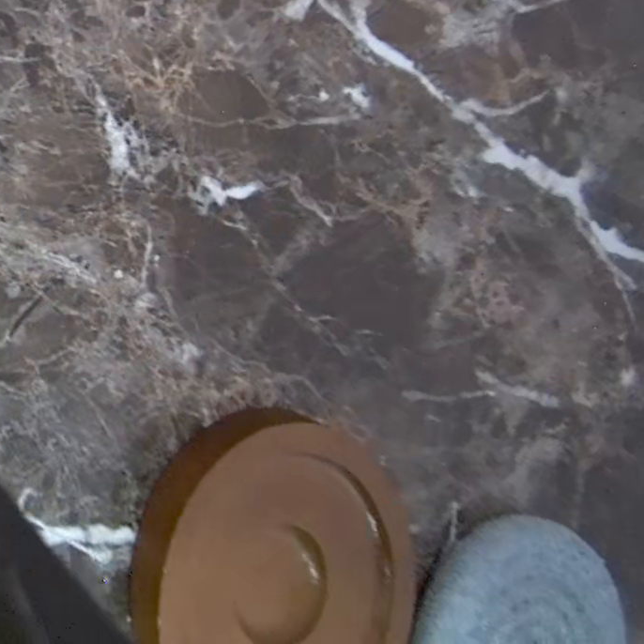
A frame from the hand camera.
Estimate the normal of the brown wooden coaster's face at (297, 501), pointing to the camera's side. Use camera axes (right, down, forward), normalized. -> (0.77, 0.27, -0.58)
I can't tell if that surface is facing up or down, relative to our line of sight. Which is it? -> Down.
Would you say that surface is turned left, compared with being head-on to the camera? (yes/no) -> No.
